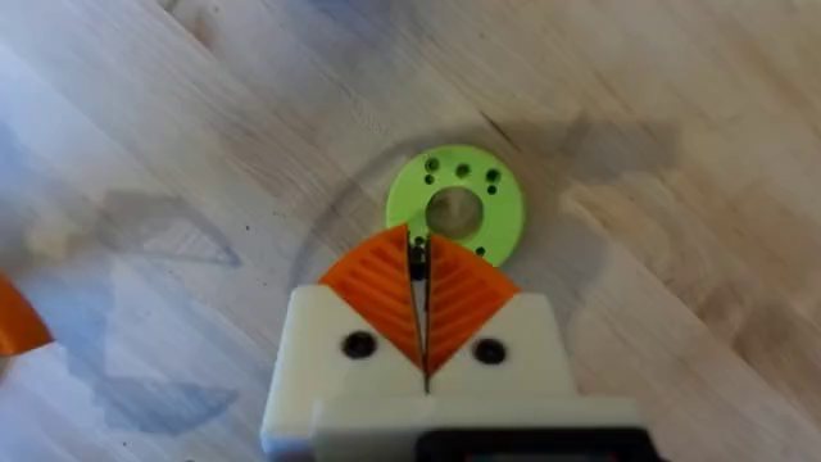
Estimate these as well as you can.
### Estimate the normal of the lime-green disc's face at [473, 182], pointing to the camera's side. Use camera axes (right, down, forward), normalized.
(-0.07, 0.18, -0.98)

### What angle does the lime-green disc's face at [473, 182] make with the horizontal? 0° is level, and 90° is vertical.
1 degree

